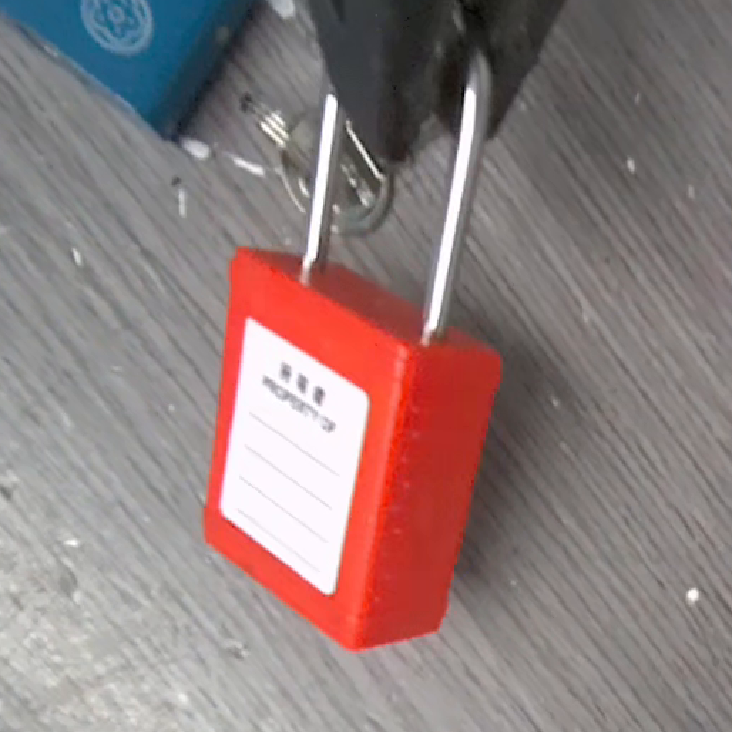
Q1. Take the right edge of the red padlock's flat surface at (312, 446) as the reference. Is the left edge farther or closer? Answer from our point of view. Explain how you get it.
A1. Normal (right, down, forward): x=-0.63, y=-0.05, z=-0.78
Result: Farther.

